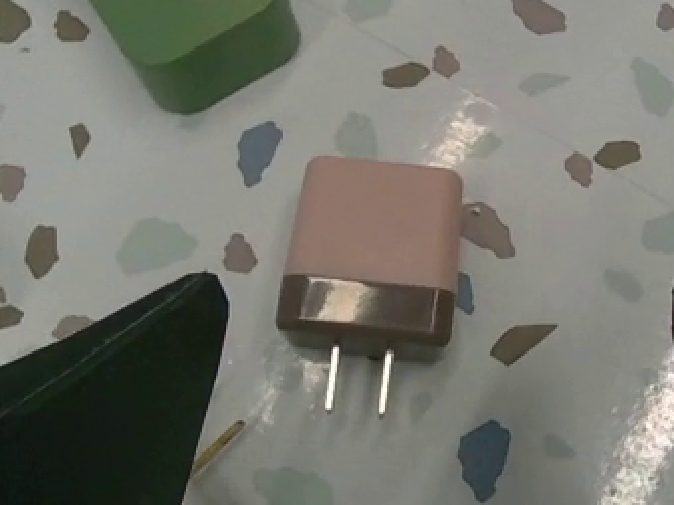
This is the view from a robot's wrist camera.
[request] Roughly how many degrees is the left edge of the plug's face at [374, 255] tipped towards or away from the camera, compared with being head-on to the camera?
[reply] Away from the camera by 3 degrees
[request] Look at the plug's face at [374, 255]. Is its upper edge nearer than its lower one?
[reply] No
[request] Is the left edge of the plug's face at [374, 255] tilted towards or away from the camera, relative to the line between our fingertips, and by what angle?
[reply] Towards the camera by 4 degrees
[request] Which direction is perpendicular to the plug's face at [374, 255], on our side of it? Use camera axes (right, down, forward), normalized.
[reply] [-0.08, -0.33, -0.94]
